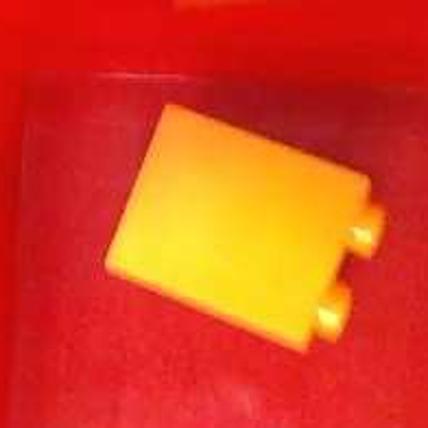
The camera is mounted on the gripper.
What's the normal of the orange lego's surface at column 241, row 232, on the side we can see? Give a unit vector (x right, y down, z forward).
(-0.08, 0.03, -1.00)
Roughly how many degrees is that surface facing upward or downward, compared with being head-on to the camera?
Downward by 3°
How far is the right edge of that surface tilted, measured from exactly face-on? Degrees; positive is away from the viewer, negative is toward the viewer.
-3
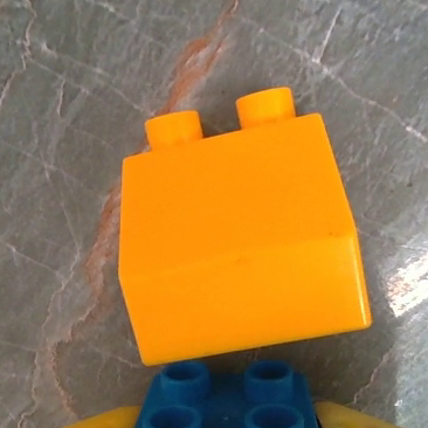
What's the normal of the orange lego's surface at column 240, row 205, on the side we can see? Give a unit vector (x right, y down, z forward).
(-0.23, -0.57, -0.79)
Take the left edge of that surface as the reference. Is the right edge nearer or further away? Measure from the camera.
Nearer
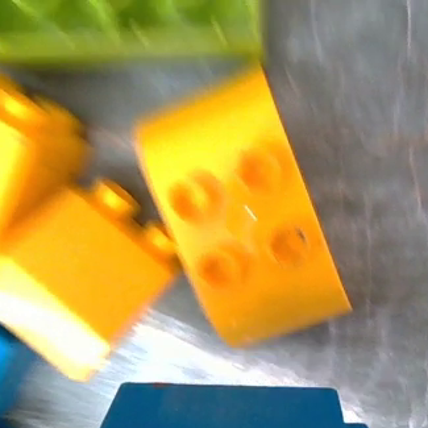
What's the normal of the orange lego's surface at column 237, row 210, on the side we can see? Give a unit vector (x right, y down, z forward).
(-0.20, 0.05, -0.98)
